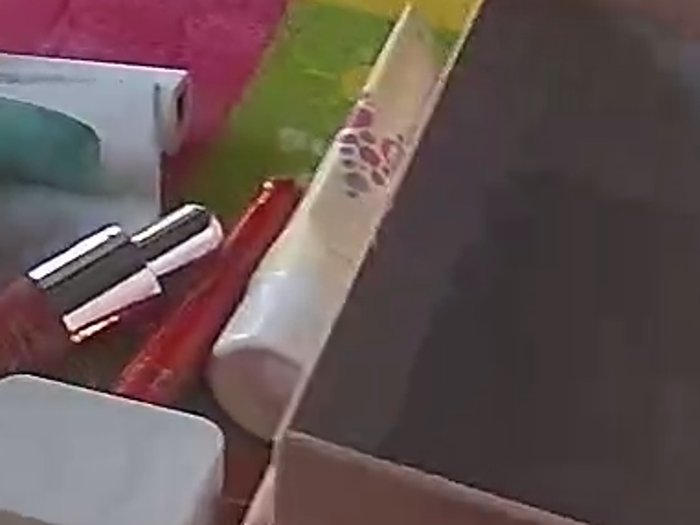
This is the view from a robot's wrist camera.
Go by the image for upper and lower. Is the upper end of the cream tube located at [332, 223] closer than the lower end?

no

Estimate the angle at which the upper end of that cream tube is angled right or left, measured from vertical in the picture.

25 degrees right

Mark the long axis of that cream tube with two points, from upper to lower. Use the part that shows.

[427, 16] and [232, 430]

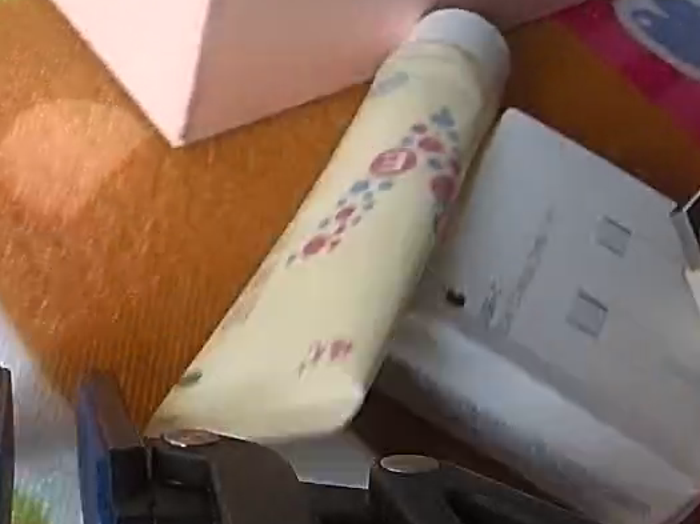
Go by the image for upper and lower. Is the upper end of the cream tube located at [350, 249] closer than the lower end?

no

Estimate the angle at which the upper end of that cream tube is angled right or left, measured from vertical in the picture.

30 degrees right

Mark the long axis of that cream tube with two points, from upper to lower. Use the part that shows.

[478, 15] and [208, 475]

